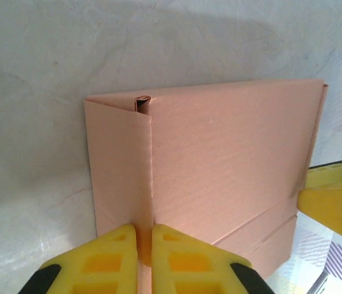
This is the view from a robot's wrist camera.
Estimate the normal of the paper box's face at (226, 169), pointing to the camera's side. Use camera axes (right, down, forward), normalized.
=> (0.67, 0.22, -0.70)
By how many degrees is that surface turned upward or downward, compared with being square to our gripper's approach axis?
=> 10 degrees up.
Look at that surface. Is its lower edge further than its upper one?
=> Yes.
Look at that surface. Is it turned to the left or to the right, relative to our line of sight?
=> Right.
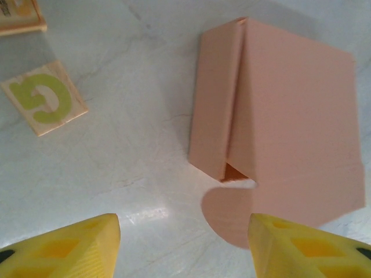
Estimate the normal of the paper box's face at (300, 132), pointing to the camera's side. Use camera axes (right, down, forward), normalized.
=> (0.52, -0.04, -0.85)
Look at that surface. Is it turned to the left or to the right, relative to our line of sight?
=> Right.
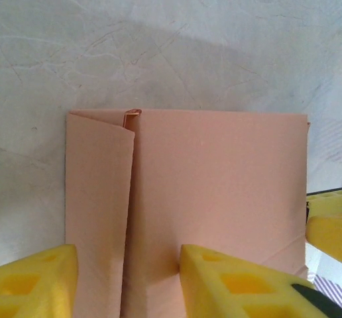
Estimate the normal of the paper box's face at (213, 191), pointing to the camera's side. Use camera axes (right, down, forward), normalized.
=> (0.73, 0.06, -0.68)
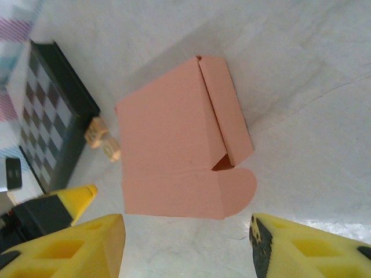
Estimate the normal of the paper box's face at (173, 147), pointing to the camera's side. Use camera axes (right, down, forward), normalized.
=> (-0.69, -0.04, -0.73)
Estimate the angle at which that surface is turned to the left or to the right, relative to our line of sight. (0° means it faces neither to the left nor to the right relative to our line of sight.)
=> 46 degrees left.
